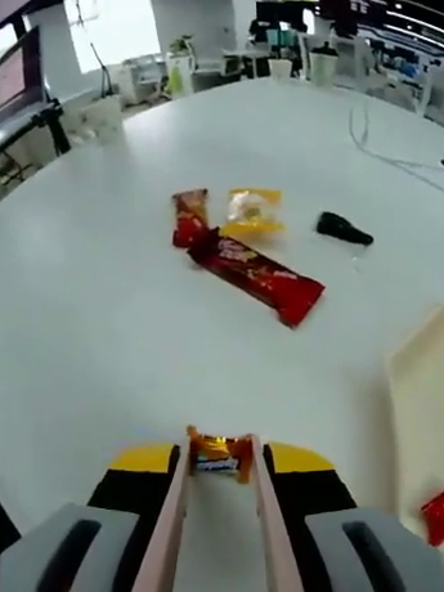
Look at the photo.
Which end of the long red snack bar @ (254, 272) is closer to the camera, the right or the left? Right
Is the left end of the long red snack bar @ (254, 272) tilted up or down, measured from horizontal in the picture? Up
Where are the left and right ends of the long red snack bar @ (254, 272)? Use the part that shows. (195, 238) and (312, 308)
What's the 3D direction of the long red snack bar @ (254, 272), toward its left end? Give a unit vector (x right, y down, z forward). (-0.76, -0.51, 0.40)
